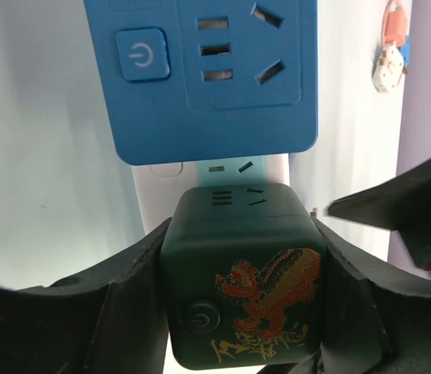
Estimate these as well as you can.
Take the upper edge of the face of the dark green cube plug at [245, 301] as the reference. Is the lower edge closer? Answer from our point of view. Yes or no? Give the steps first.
Normal (right, down, forward): x=-0.04, y=0.28, z=-0.96
Result: No
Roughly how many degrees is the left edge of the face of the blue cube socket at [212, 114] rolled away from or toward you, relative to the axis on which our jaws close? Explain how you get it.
Normal (right, down, forward): x=-0.07, y=0.33, z=-0.94
Line between the fingertips: x=0.99, y=-0.01, z=-0.11
Result: 2° toward me
